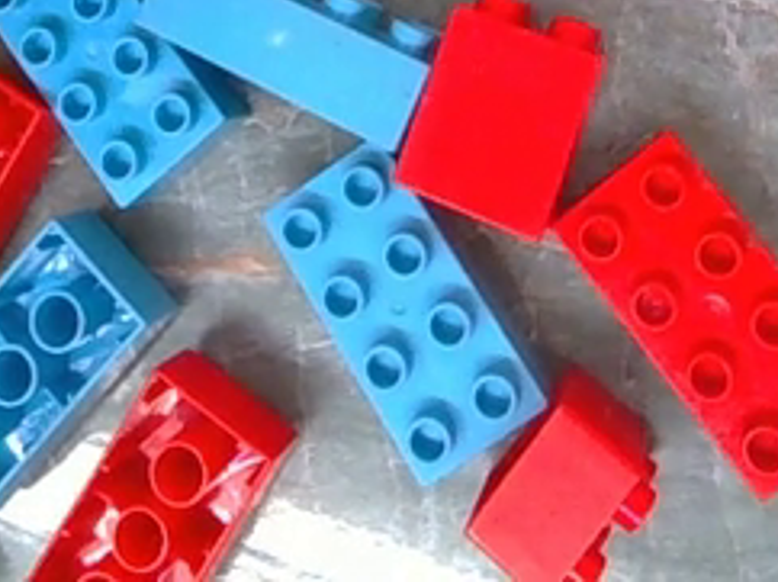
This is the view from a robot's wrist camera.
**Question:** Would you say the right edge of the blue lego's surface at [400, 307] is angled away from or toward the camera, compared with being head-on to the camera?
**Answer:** Toward

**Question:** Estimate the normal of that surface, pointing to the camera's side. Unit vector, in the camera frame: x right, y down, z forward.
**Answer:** x=-0.22, y=0.16, z=-0.96

